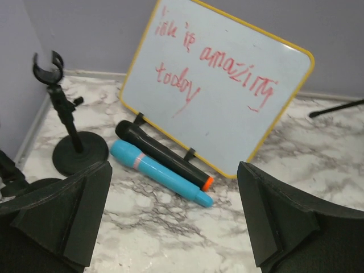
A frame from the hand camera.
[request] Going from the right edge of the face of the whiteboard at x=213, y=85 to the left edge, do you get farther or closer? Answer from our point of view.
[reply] Farther
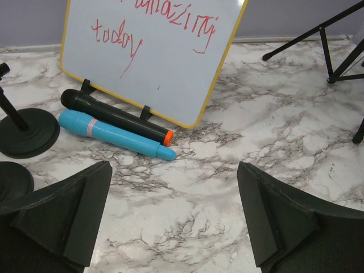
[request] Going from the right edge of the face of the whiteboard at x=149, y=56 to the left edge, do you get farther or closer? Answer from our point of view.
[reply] Farther
